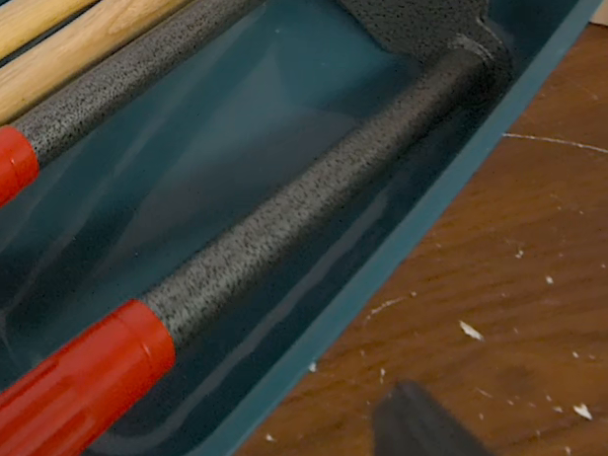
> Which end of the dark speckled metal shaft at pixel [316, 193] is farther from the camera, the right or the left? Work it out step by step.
Ends: right [485, 51]; left [159, 327]
Axis, left to right (right, down, forward): (0.58, -0.49, 0.65)
Result: The right end.
